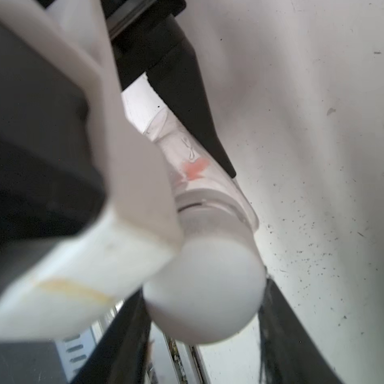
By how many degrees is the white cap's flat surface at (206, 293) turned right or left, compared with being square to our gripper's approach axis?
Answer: 5° right.
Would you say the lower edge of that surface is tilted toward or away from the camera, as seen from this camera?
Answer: Away.
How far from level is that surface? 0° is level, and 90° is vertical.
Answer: 14°.
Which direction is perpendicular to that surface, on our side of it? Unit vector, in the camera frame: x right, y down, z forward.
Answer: x=0.03, y=0.41, z=-0.91
